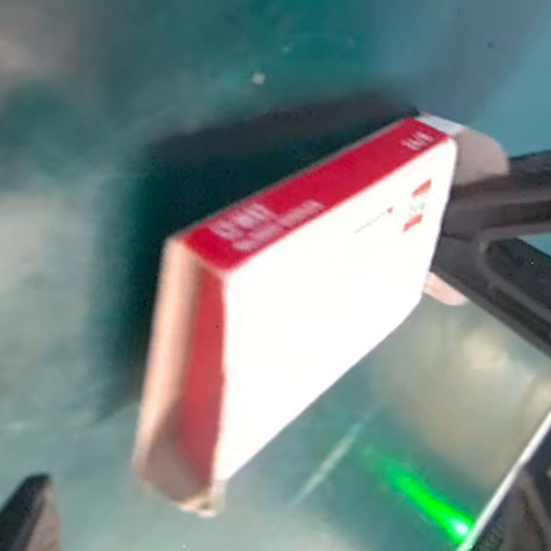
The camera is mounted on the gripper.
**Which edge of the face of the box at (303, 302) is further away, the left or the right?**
Right.

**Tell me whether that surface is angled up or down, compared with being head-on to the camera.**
Down.

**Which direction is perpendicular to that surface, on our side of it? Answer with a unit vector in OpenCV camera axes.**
x=0.76, y=0.43, z=-0.49

